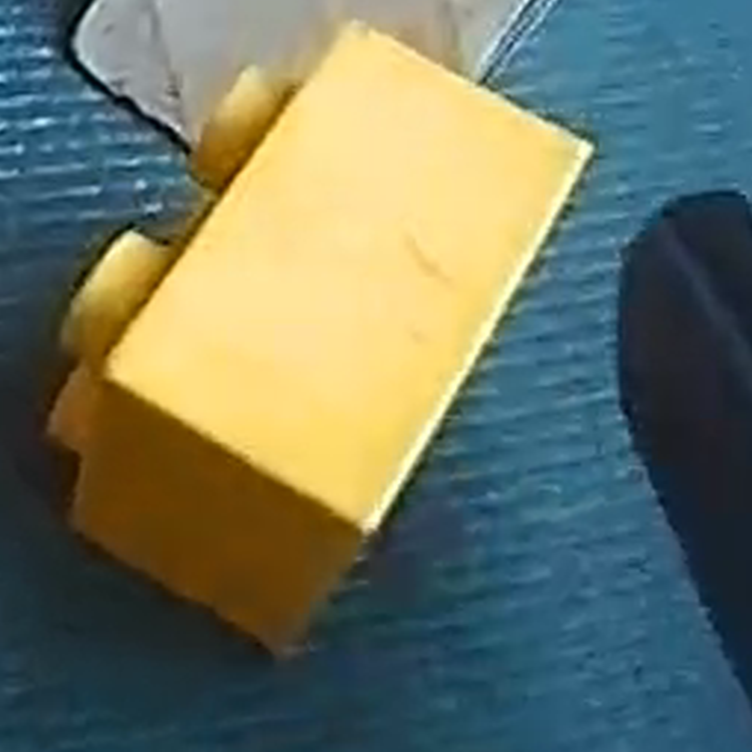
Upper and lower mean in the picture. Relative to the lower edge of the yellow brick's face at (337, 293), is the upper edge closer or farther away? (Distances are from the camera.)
Farther away
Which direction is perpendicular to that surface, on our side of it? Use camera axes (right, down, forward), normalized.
x=0.20, y=-0.38, z=-0.90
